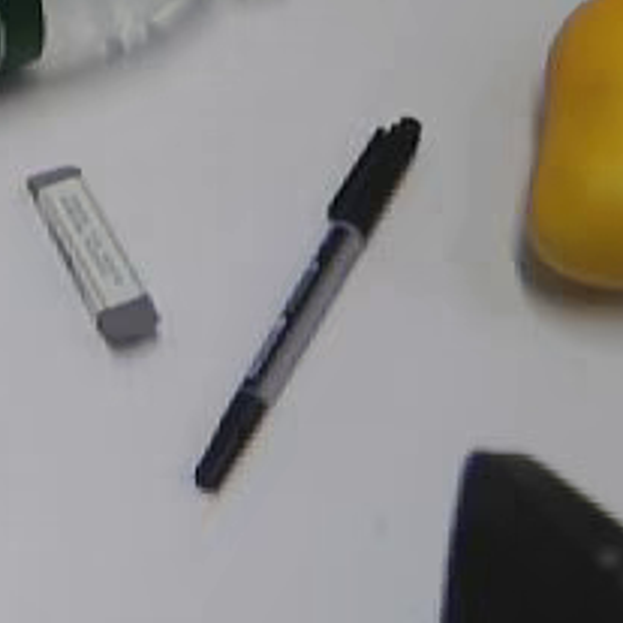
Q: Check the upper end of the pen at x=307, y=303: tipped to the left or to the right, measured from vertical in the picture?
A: to the right
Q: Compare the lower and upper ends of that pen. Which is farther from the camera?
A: the upper end
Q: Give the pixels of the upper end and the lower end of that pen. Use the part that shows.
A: x=410, y=117 and x=205, y=489
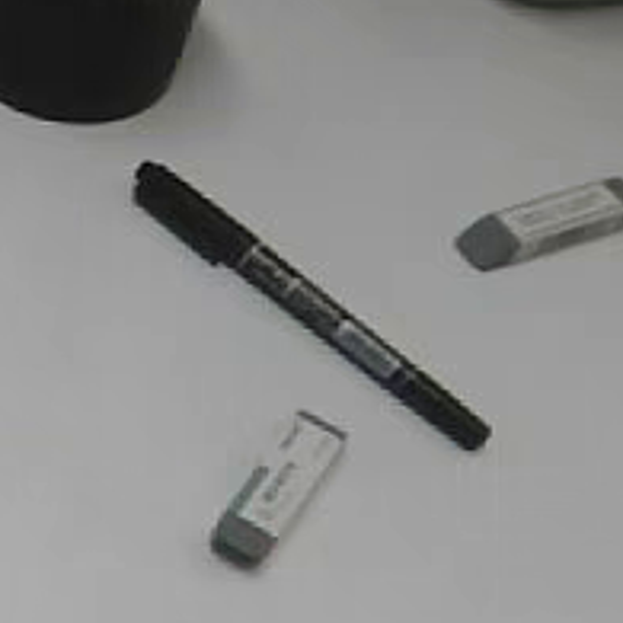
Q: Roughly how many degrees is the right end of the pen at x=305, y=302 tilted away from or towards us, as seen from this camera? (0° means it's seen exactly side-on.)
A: 16° towards us
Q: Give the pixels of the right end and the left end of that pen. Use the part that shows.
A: x=485, y=441 and x=135, y=171
